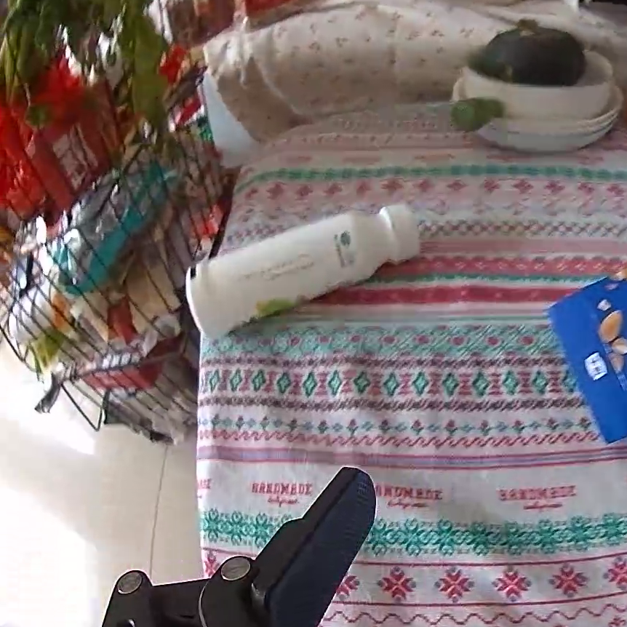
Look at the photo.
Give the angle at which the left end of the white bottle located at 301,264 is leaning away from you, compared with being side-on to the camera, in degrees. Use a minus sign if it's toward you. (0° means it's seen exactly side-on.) -1
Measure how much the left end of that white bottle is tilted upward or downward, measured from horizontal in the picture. Downward by 21 degrees
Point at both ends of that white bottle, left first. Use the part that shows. 191,312 and 416,224
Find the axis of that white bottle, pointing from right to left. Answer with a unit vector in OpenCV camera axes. [-0.94, 0.35, -0.01]
